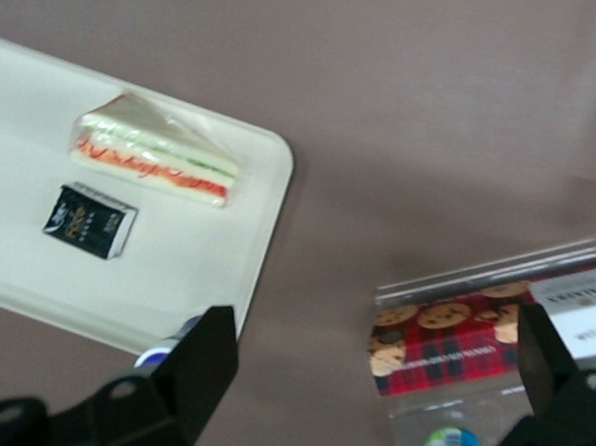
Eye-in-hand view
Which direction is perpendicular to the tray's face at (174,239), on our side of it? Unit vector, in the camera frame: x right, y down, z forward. [-0.27, 0.18, -0.95]
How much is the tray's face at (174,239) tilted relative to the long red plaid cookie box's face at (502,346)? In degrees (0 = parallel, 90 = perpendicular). 3°
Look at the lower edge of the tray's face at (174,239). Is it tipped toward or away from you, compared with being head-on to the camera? away
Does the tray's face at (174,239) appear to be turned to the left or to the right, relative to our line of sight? left
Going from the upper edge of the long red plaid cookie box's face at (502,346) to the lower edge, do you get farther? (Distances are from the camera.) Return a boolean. true
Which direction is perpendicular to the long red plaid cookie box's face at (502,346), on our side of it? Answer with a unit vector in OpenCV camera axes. [-0.26, 0.22, -0.94]
